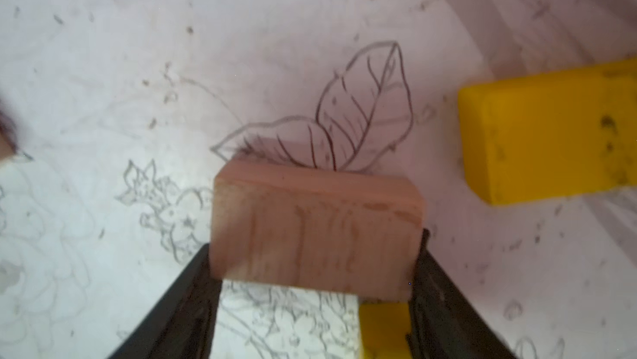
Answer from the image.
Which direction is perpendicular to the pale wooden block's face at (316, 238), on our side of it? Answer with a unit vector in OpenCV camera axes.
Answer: x=-0.02, y=0.42, z=-0.91
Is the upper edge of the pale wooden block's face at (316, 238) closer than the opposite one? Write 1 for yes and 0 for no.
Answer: 1
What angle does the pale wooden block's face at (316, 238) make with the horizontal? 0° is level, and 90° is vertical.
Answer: 1 degree
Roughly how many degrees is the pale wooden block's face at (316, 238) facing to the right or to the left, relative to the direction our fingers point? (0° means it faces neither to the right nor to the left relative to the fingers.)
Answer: left by 2 degrees
